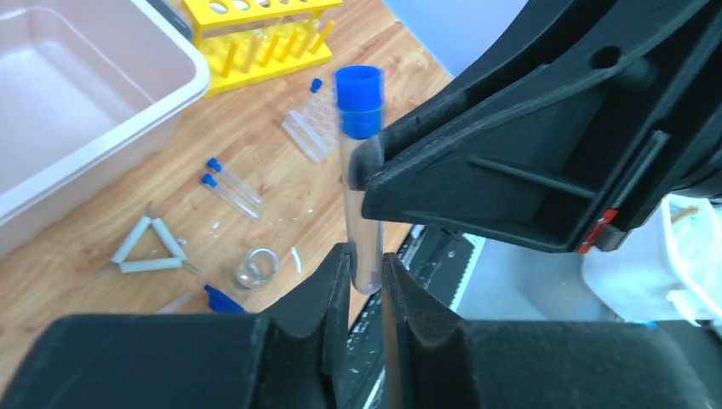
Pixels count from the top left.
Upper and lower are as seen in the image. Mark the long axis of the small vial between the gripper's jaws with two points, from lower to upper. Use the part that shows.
<364, 293> and <355, 65>

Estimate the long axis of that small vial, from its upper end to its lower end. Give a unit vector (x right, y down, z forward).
x=0.03, y=0.78, z=0.63

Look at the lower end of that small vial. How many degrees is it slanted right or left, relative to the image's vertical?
2° right.

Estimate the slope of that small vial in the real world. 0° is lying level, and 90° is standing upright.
48°.

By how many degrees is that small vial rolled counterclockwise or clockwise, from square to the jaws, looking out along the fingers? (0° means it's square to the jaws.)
2° counterclockwise.

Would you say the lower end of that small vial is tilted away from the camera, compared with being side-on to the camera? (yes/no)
Yes.

